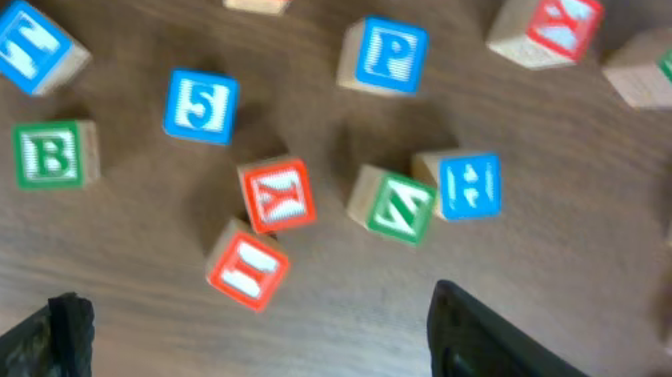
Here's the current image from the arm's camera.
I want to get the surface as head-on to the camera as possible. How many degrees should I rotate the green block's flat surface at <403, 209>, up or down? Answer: Turn it up by 13°
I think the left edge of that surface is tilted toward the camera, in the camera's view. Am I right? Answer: Yes
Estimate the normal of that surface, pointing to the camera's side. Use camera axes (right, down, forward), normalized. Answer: x=0.26, y=0.16, z=-0.95
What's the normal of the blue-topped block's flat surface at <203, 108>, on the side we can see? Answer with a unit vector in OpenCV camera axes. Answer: x=0.26, y=0.17, z=-0.95
